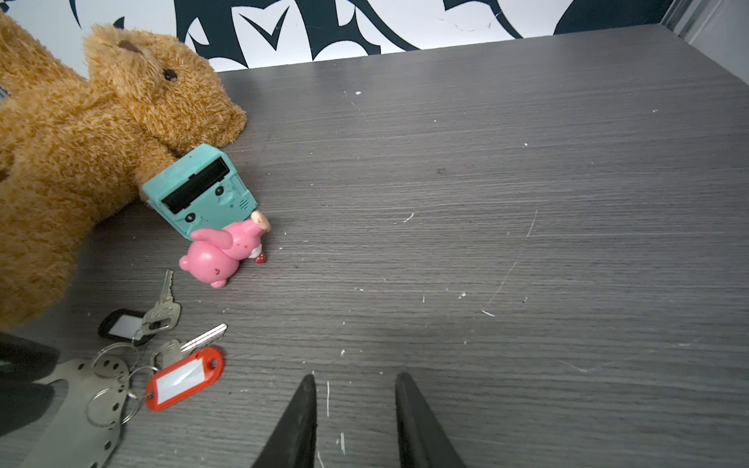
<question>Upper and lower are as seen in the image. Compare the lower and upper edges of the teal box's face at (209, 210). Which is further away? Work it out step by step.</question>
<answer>Normal (right, down, forward): (0.80, 0.34, -0.49)
Result: The lower edge</answer>
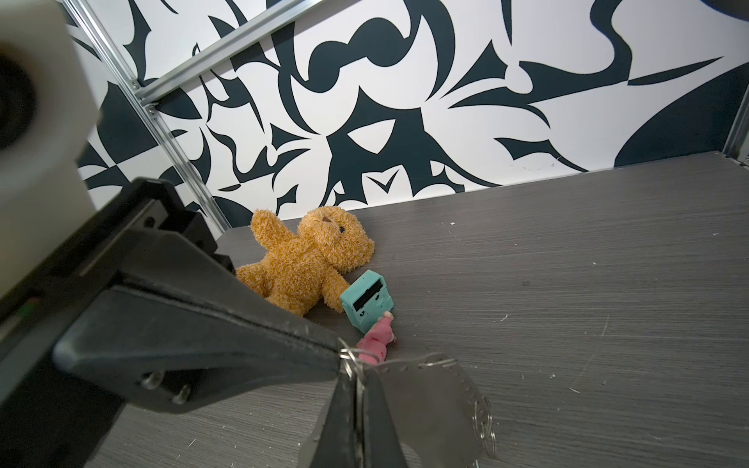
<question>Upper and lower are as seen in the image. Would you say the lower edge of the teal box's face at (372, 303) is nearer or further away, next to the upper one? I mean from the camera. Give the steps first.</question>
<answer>Normal (right, down, forward): (0.62, 0.16, -0.77)
Result: Further away</answer>
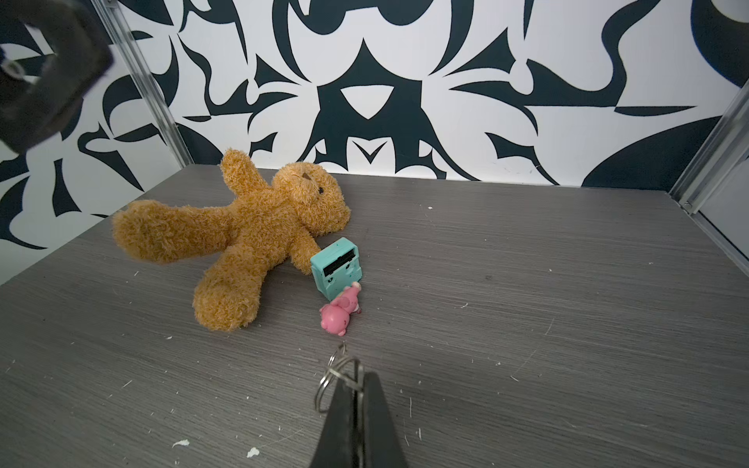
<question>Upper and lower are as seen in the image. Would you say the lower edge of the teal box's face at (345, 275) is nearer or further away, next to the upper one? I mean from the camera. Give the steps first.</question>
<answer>Normal (right, down, forward): (0.66, 0.33, -0.67)
Result: Further away</answer>
